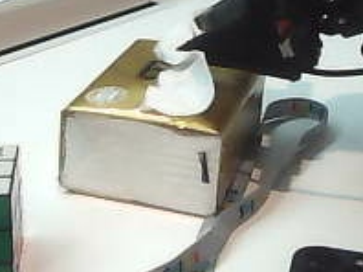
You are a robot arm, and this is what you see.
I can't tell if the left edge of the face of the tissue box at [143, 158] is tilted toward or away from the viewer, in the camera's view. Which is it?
Away.
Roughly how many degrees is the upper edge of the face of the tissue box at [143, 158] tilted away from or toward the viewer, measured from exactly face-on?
29° toward.
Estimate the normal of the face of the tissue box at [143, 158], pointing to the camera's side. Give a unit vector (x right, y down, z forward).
[-0.28, 0.43, -0.86]
